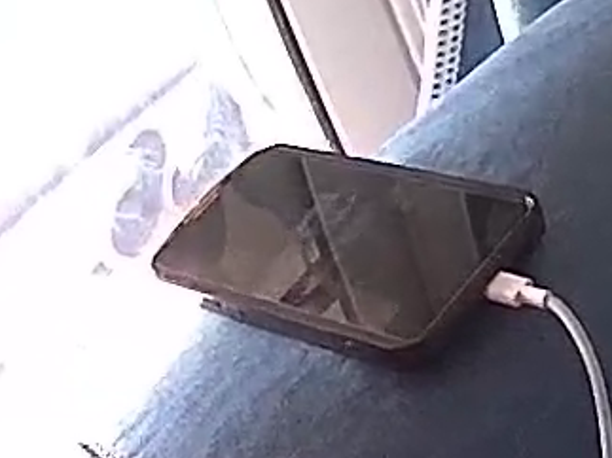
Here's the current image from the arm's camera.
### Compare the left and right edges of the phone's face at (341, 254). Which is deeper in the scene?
the left edge

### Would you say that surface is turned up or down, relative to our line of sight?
up

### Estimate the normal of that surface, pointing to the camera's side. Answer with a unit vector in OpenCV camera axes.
[-0.42, -0.74, -0.52]

